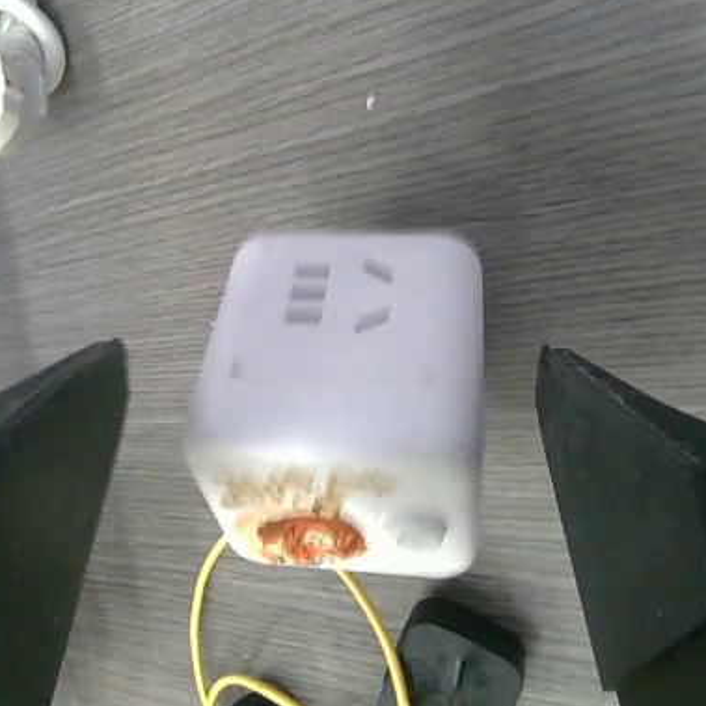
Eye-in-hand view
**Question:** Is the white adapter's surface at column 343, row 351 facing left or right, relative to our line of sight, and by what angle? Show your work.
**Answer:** Normal (right, down, forward): x=-0.10, y=-0.57, z=-0.81
Result: 8° left

